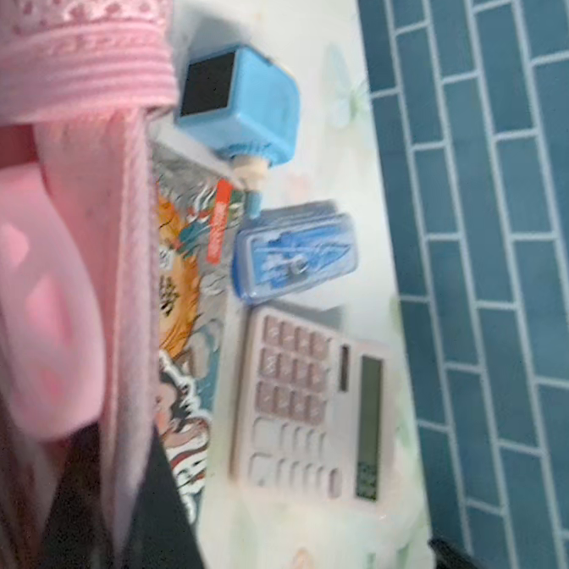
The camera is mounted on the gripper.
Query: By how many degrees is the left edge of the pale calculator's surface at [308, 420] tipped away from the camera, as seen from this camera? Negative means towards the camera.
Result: -48
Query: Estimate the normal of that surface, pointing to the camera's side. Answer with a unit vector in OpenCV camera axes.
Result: [0.72, 0.00, -0.70]
